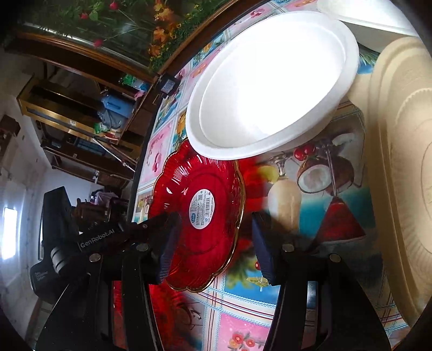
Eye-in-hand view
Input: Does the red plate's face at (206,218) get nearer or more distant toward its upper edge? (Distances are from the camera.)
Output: More distant.
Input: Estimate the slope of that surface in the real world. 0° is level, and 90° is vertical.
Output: 1 degree.
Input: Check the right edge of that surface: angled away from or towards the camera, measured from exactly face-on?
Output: Towards.
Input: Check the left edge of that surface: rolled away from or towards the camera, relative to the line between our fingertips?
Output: Away.
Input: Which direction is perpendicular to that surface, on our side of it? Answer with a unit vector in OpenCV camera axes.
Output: x=-0.71, y=-0.28, z=-0.65
